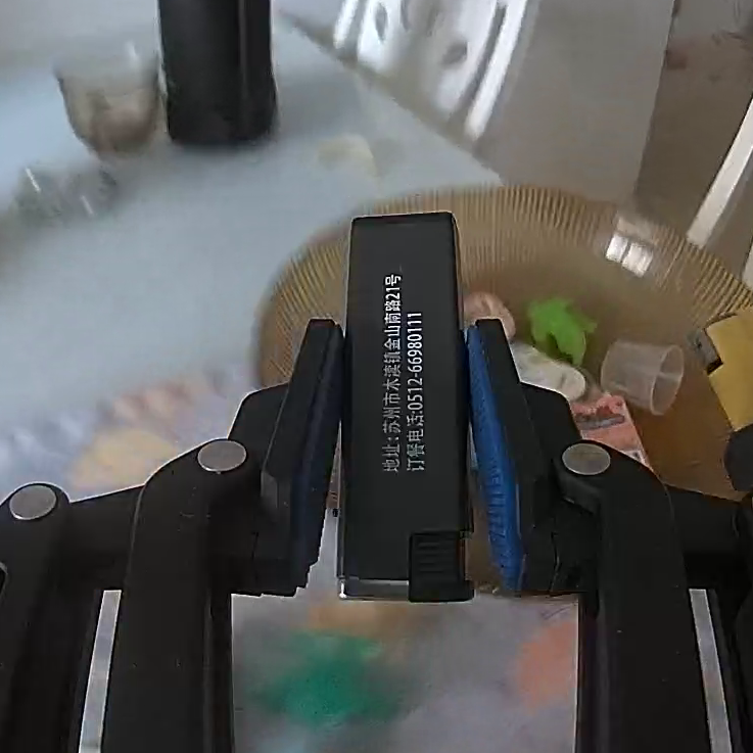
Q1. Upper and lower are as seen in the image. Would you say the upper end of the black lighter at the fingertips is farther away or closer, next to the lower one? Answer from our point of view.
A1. farther away

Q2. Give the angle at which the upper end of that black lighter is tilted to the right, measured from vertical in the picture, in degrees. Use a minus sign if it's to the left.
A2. 0

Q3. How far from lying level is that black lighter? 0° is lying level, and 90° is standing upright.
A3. 16 degrees

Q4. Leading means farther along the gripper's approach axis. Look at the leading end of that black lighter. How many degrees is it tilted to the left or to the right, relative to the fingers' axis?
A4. 0 degrees

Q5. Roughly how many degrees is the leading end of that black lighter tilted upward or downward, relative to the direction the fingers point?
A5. 30 degrees up

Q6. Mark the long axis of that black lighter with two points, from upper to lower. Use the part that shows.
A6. <404, 212> and <405, 603>

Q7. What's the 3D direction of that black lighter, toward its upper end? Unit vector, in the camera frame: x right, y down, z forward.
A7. x=0.02, y=-0.90, z=0.44

